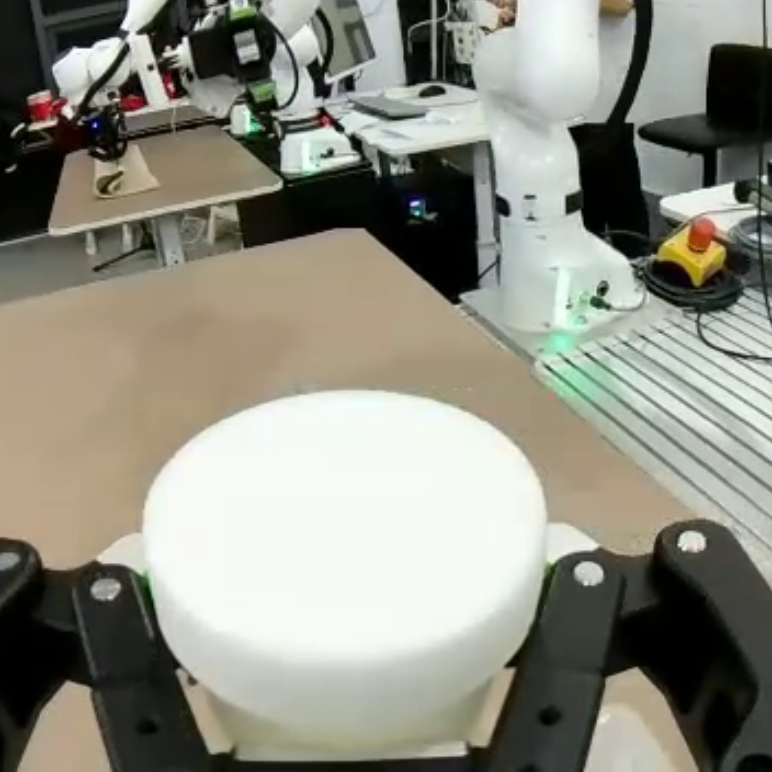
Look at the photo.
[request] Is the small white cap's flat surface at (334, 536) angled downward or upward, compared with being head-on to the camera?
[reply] Upward.
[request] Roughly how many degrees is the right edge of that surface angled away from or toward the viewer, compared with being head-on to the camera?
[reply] Toward the viewer by 7 degrees.
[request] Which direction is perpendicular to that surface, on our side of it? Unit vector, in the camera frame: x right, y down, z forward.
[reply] [-0.05, -0.81, -0.58]
